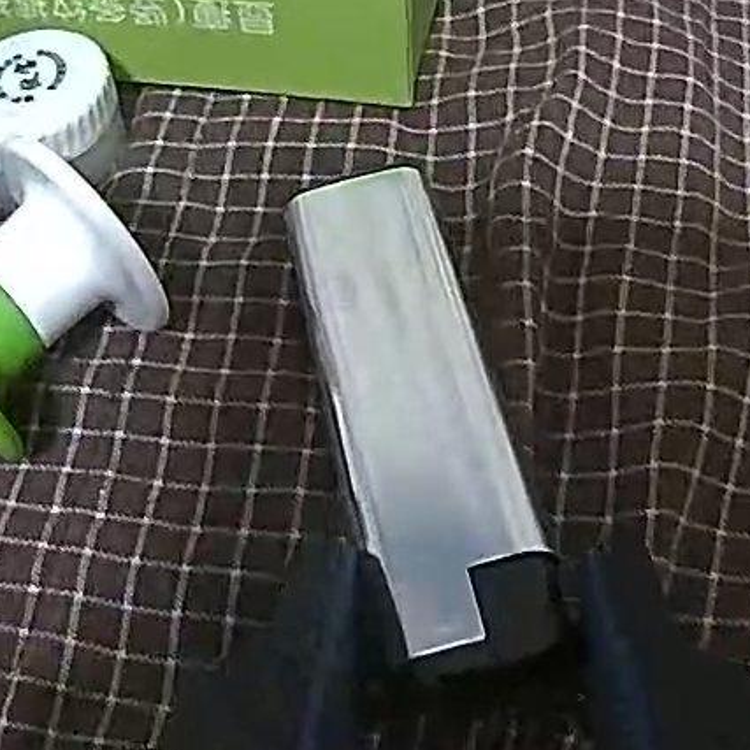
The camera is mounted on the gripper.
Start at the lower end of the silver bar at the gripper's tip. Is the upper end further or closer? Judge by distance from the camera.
further
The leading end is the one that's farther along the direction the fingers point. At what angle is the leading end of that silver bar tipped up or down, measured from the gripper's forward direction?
40° up
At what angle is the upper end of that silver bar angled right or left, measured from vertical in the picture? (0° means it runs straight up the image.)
17° left
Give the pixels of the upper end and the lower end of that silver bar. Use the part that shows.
(345, 178) and (495, 671)
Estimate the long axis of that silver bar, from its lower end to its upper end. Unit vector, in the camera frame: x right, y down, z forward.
x=-0.23, y=-0.82, z=0.52
